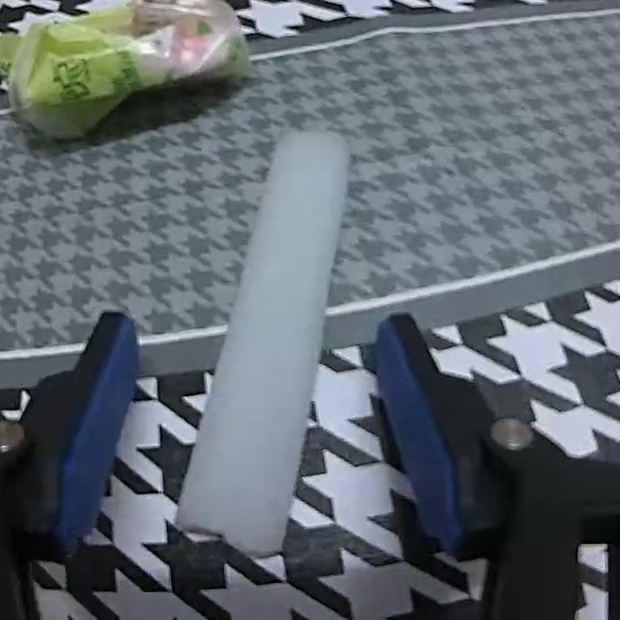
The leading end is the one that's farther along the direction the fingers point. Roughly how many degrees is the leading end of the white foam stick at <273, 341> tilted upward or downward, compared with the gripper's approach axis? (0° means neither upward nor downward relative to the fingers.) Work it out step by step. Ends: upper <318, 129>; lower <223, 549>
Axis, lower to upper (right, down, forward): [0.17, -0.90, 0.40]
Fingers: [-0.09, -0.47, 0.88]
Result: Upward by 39°
